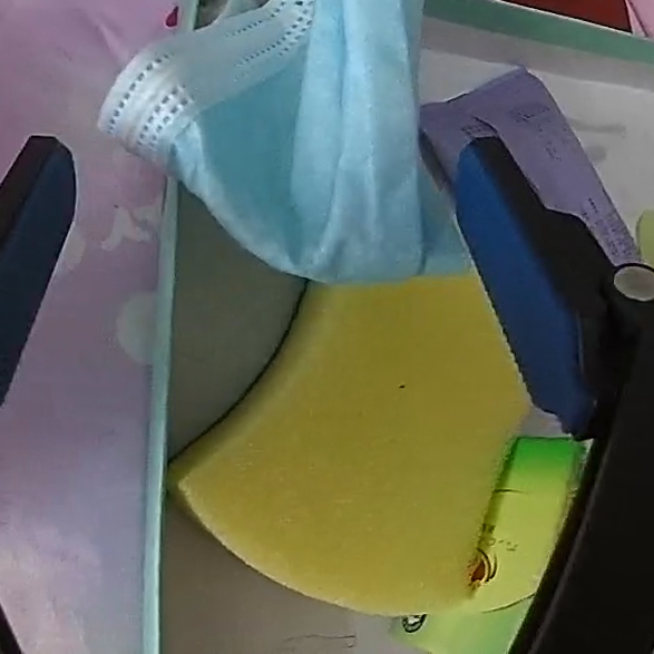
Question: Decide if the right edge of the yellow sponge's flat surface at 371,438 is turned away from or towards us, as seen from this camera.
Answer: Away

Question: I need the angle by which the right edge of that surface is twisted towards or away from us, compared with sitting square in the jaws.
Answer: Away by 17 deg

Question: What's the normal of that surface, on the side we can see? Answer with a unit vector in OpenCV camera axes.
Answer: (0.40, -0.09, -0.91)

